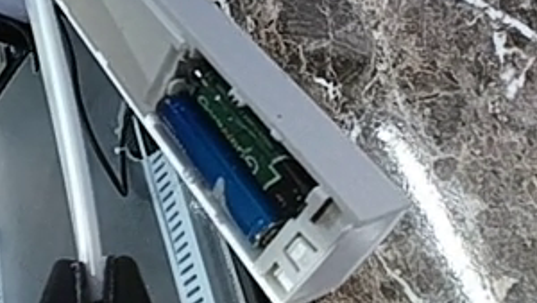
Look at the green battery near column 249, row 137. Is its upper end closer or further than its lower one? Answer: further
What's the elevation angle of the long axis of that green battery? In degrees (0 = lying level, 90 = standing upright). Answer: 11 degrees
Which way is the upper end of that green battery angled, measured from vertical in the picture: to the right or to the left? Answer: left
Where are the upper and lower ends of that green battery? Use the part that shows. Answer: column 191, row 68 and column 306, row 205
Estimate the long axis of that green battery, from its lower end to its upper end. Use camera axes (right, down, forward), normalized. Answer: [-0.58, -0.68, 0.44]
